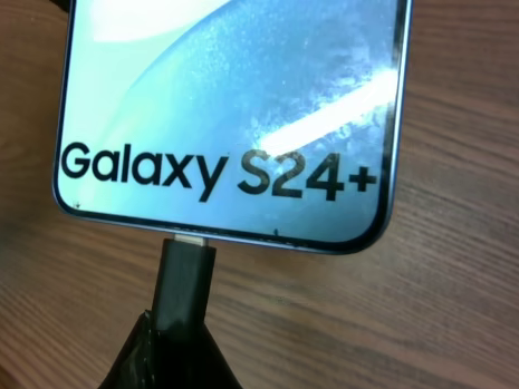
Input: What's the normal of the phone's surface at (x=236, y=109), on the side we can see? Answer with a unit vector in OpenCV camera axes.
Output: [-0.07, -0.04, -1.00]
